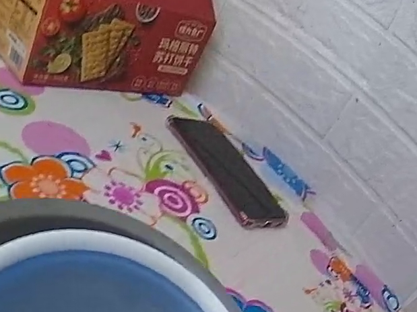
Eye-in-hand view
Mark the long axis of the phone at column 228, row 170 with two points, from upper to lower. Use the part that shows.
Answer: column 176, row 109 and column 276, row 234
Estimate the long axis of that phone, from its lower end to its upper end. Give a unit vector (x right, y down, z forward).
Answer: (-0.55, -0.65, 0.53)
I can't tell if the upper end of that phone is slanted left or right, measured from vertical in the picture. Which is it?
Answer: left
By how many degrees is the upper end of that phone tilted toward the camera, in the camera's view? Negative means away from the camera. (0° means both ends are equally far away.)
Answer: -30
